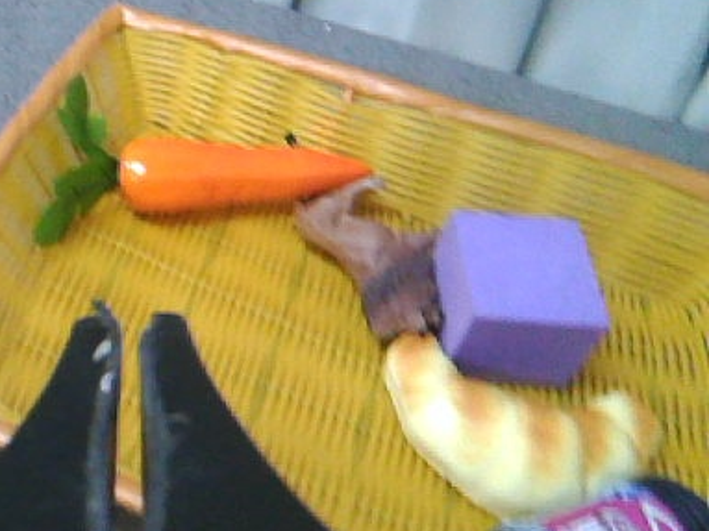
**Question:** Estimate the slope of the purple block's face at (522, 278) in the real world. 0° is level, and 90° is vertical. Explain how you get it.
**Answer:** Normal (right, down, forward): [0.21, -0.59, -0.78]
Up: [0.23, -0.62, -0.75]
Result: 3°

